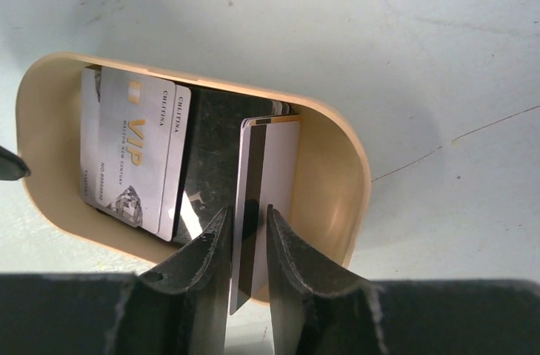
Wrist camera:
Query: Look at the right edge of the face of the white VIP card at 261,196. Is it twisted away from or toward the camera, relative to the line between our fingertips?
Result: away
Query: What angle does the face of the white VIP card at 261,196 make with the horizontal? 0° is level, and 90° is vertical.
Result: 79°
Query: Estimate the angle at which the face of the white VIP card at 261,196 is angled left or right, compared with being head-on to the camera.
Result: right by 65°
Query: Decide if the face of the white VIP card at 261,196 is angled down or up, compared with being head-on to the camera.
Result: down
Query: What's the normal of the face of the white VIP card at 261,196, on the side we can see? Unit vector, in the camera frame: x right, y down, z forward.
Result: x=0.90, y=0.18, z=-0.39
